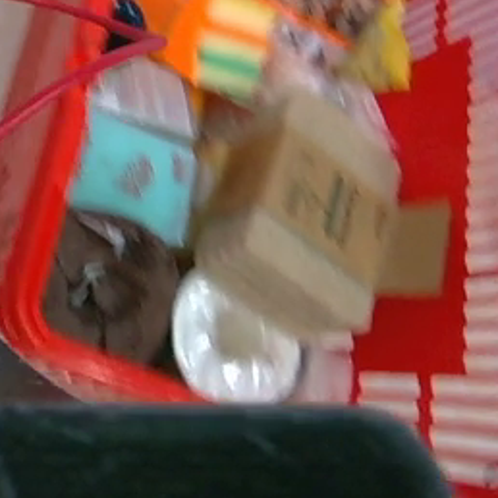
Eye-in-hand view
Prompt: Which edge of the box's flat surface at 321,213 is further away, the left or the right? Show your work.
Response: Normal (right, down, forward): x=0.68, y=-0.27, z=-0.68
Result: the right edge

